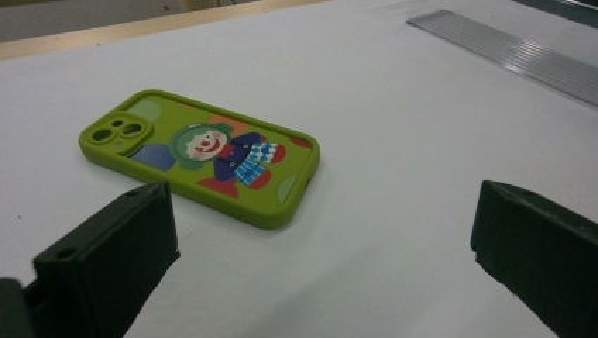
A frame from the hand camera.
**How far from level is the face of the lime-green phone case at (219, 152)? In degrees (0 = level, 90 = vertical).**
1 degree

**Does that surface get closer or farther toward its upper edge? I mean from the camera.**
farther

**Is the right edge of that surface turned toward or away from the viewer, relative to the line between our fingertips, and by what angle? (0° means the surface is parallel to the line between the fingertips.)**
away by 4 degrees

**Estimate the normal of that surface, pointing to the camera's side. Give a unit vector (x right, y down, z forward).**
[0.07, -0.68, -0.73]

